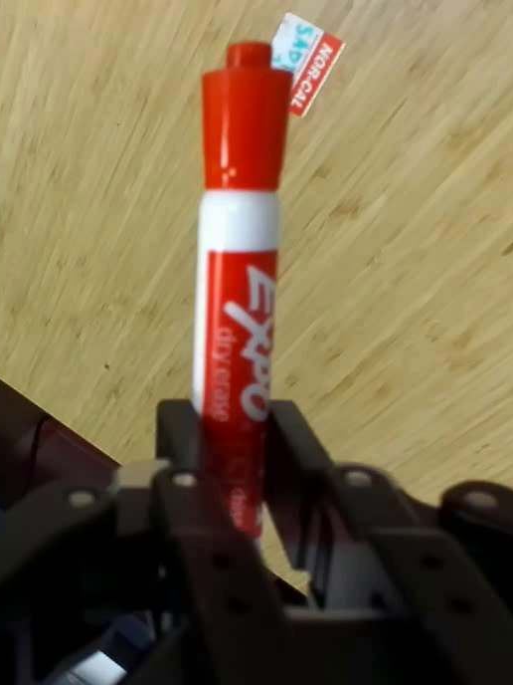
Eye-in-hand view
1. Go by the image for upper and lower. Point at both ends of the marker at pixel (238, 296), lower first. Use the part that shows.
(229, 535) and (247, 43)
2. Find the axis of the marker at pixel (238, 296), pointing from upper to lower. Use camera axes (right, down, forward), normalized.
(-0.04, 0.98, 0.21)
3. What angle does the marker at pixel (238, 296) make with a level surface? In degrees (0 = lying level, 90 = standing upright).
27 deg
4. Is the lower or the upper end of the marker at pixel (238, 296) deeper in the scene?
lower
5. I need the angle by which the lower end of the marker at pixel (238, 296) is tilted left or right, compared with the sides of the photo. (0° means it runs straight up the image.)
2 deg left
